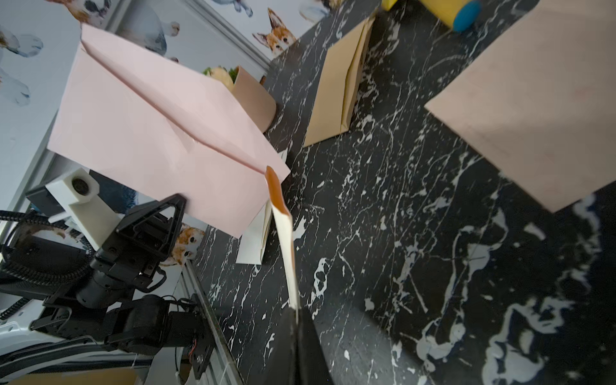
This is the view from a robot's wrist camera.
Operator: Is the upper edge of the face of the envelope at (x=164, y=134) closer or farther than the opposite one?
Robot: closer
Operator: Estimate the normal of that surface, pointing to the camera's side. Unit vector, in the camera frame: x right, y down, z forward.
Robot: (0.16, 0.48, -0.86)
